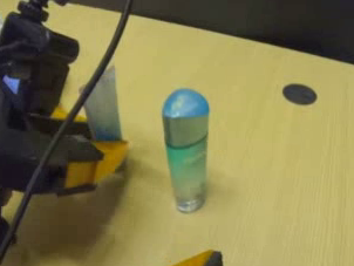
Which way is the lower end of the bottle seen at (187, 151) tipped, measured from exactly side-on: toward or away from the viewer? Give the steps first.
Ends: lower (192, 212); upper (183, 89)
Axis, upper to lower (right, down, forward): (0.05, 0.70, 0.71)
Result: away from the viewer
